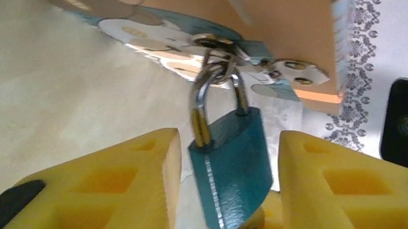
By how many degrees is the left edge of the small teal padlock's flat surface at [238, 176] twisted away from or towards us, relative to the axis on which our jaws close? towards us by 47 deg
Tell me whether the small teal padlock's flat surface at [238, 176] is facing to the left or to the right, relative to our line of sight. to the right
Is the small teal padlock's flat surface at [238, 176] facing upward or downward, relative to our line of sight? downward
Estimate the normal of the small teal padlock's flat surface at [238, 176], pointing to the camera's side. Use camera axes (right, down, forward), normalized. x=0.68, y=0.15, z=-0.72
